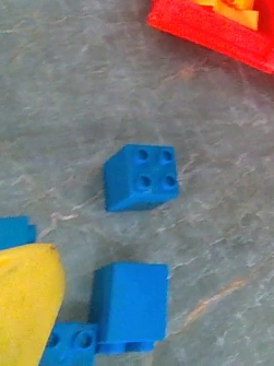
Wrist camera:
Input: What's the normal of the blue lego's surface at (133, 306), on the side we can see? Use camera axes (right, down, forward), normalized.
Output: x=0.38, y=-0.26, z=-0.89
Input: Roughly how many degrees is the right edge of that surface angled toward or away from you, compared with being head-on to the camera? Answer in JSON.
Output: {"direction": "away", "degrees": 22}
